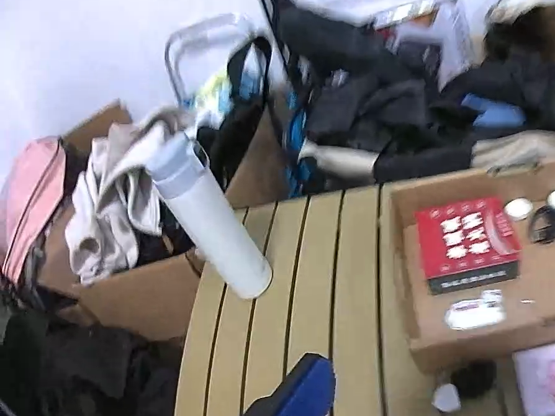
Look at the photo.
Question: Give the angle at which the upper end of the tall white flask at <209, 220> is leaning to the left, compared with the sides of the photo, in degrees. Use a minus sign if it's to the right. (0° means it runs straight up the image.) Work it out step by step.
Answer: Ends: upper <164, 143>; lower <262, 292>
Result: 33

